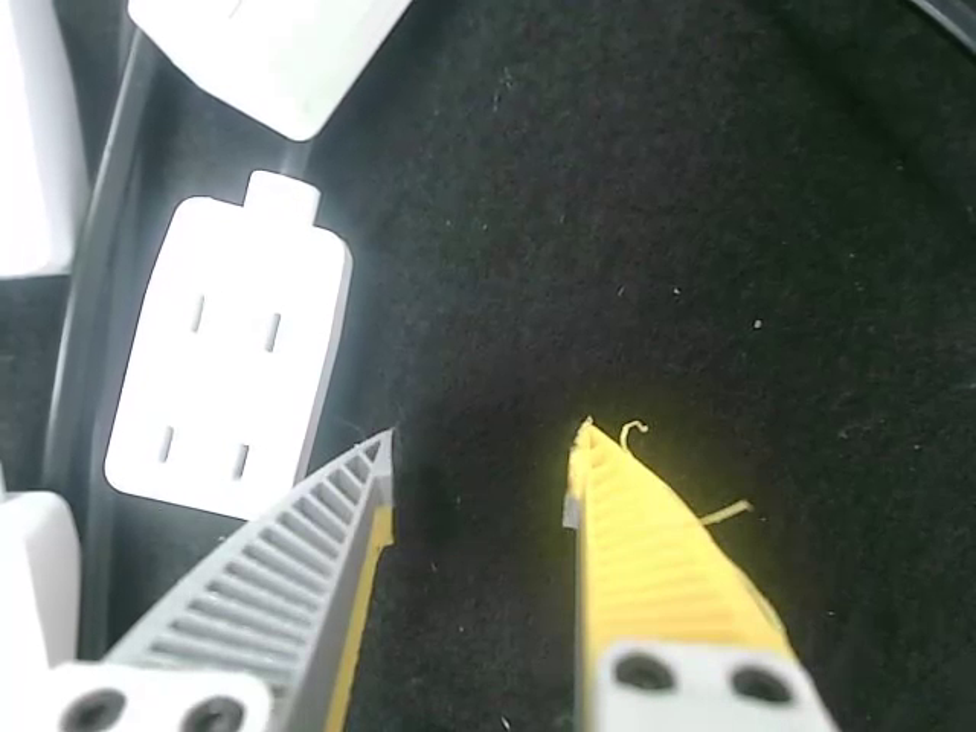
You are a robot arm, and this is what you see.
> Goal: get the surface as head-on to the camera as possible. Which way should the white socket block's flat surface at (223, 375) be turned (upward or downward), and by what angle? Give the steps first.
Normal (right, down, forward): (0.11, 0.07, -0.99)
Result: Turn it up by 5 degrees
